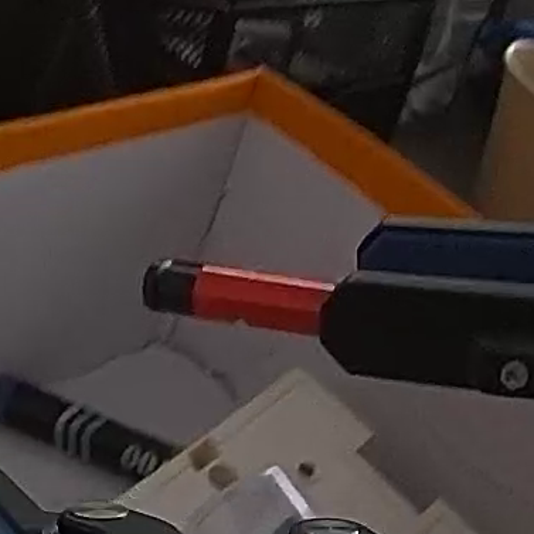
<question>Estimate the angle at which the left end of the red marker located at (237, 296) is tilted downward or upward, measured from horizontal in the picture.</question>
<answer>Up by 9°.</answer>
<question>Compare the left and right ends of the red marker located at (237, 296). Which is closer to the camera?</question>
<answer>Right.</answer>
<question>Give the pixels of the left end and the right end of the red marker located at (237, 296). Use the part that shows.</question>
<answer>(143, 281) and (330, 312)</answer>
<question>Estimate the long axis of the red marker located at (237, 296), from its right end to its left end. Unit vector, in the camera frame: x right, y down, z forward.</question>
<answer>[-0.93, -0.14, 0.34]</answer>
